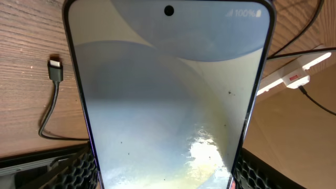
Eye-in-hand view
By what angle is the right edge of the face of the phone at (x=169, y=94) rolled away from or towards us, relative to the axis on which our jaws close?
Towards by 1 degree
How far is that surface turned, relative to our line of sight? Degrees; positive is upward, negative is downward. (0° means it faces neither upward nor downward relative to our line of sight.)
-26
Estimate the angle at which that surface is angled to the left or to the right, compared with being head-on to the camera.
Left by 1 degree
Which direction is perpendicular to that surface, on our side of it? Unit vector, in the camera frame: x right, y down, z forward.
(-0.02, 0.43, -0.90)
